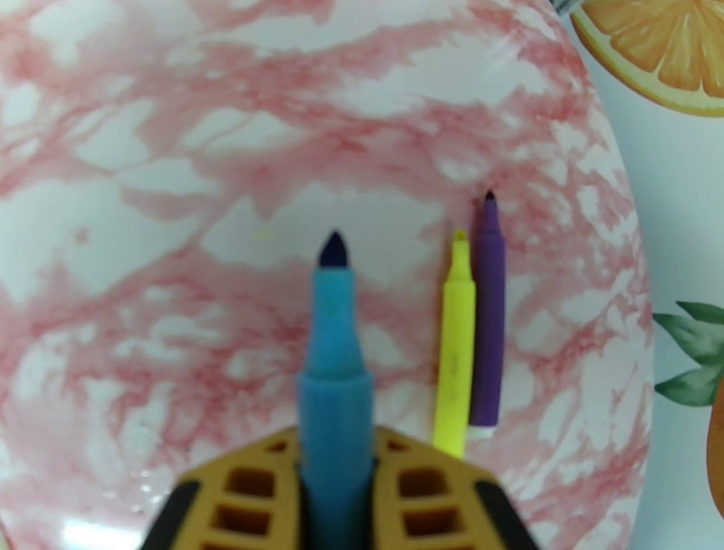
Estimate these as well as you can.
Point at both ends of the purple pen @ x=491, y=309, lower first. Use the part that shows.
x=484, y=426 and x=487, y=191
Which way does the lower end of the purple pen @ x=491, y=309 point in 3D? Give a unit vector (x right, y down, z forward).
[-0.06, 0.98, -0.21]
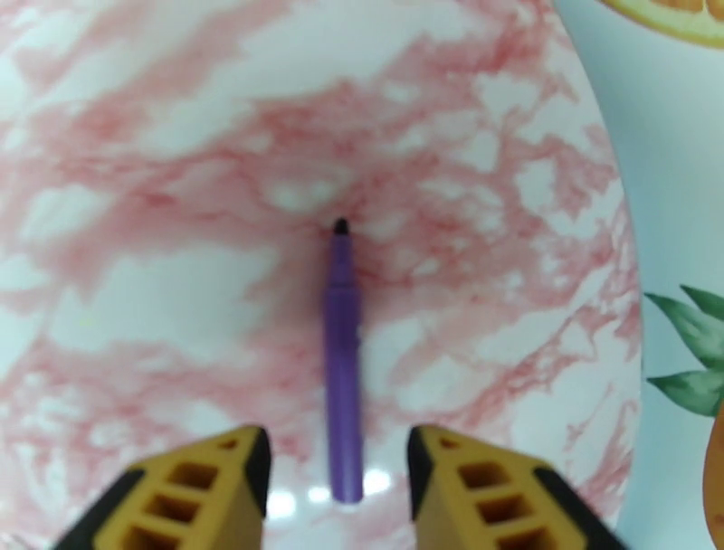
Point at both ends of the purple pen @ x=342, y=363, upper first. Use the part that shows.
x=339, y=218 and x=345, y=503
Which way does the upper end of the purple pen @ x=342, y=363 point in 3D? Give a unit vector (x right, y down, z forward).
[-0.03, -1.00, 0.04]
